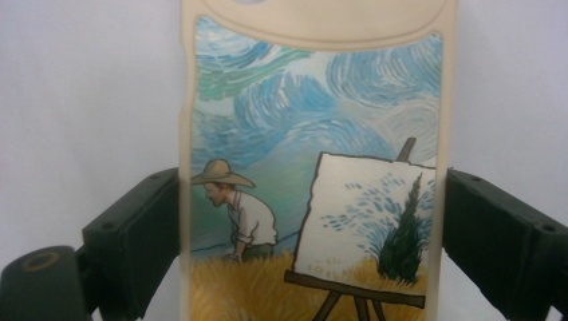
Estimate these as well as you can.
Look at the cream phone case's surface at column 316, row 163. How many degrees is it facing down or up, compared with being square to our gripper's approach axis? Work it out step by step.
Normal (right, down, forward): [0.02, 0.02, -1.00]
Fingers: [-0.01, -0.29, 0.96]
Result: Up by 16°.

